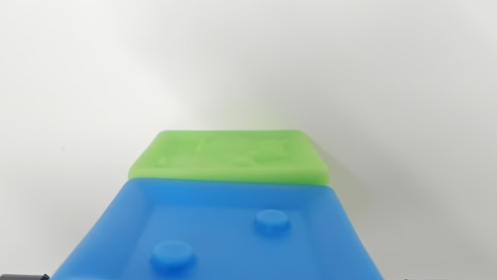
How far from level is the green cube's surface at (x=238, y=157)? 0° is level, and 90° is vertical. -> 88 degrees
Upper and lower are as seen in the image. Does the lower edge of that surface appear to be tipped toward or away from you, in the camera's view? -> toward
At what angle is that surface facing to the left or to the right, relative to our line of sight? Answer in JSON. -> {"direction": "right", "degrees": 4}
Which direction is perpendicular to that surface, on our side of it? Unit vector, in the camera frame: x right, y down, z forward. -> x=0.03, y=-0.97, z=-0.23
